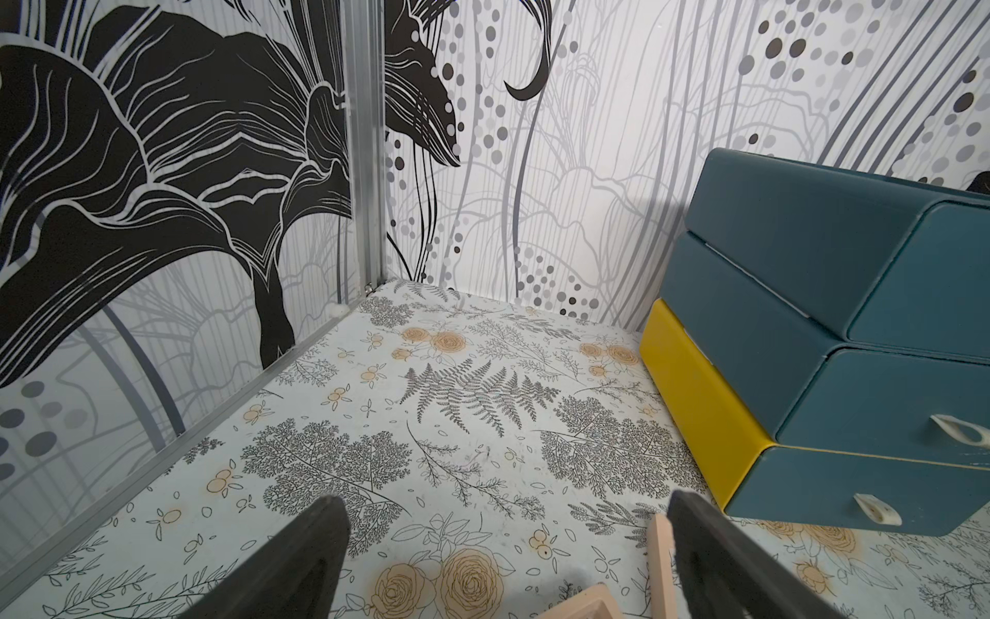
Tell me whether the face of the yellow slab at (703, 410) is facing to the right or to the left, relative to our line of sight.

left

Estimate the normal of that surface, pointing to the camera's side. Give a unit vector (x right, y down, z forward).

(-0.99, -0.11, -0.02)

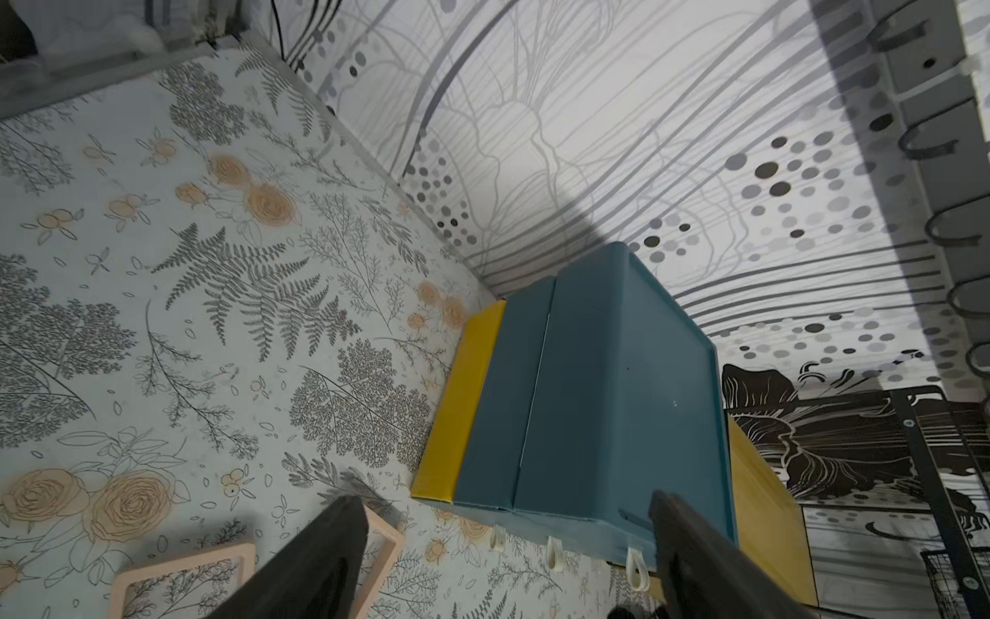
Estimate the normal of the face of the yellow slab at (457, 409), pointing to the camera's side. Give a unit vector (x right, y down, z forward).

(-0.74, -0.53, -0.42)

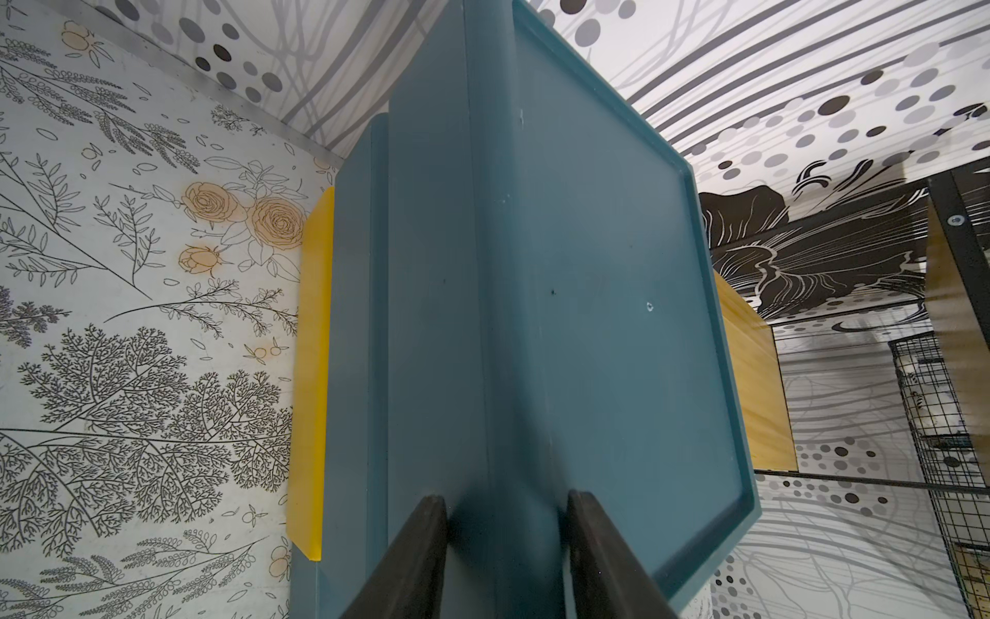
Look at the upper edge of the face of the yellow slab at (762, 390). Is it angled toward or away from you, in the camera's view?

away

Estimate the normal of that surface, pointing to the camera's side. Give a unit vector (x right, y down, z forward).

(0.65, -0.23, -0.72)

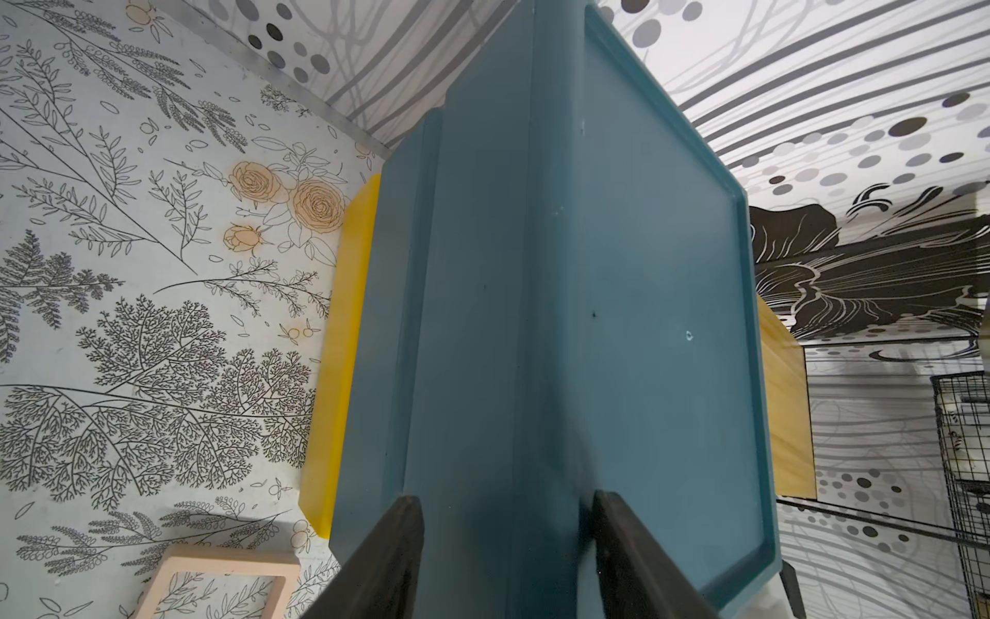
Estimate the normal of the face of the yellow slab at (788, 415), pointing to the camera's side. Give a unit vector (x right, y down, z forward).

(0.61, -0.13, -0.78)

